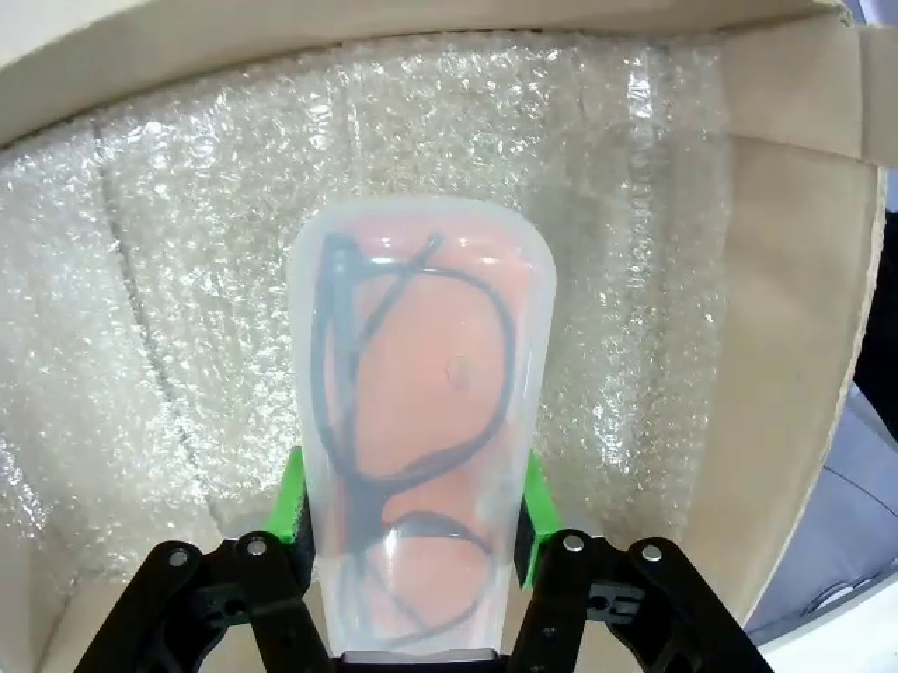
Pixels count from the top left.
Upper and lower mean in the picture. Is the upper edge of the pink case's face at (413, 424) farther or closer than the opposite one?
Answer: closer
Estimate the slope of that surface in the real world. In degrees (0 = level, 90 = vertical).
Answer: 14°
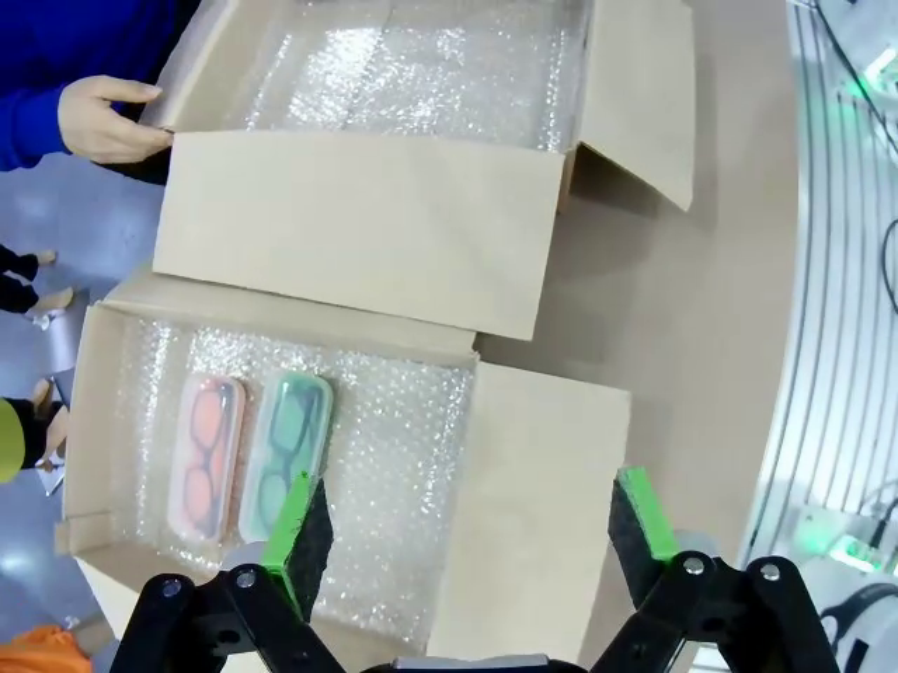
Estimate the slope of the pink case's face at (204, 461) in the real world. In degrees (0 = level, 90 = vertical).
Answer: 1°
